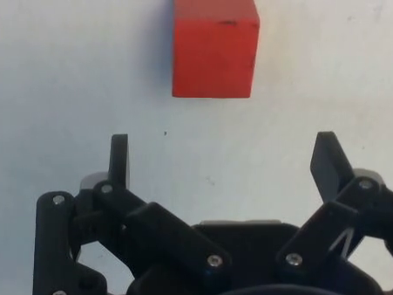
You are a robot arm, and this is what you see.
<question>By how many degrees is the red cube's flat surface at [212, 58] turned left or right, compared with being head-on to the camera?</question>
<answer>3 degrees right</answer>
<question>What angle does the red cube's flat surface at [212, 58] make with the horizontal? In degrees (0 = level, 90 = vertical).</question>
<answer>1 degree</answer>
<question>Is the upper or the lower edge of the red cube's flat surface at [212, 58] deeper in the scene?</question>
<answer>the lower edge</answer>
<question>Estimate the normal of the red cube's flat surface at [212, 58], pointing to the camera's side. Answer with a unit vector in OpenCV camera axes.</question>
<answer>(0.03, 0.55, -0.83)</answer>
